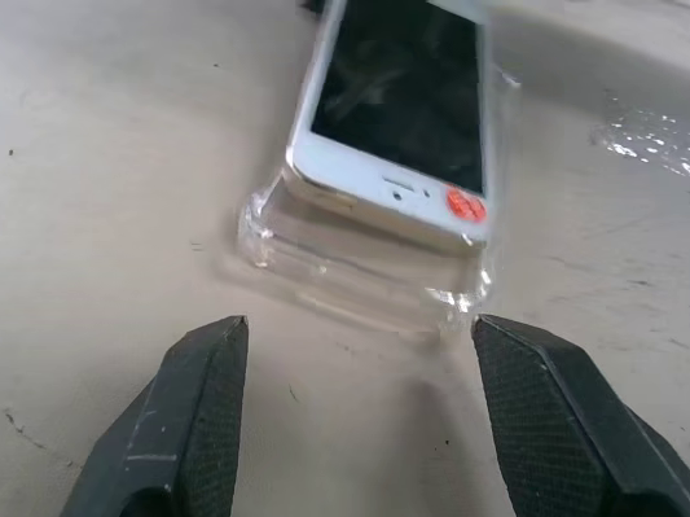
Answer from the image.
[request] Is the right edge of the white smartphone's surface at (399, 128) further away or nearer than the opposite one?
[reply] Further away
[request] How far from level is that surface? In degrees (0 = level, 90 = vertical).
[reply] 5 degrees
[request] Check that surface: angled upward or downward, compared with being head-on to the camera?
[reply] Up
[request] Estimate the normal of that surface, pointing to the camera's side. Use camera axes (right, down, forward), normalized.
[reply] (0.26, -0.59, -0.76)
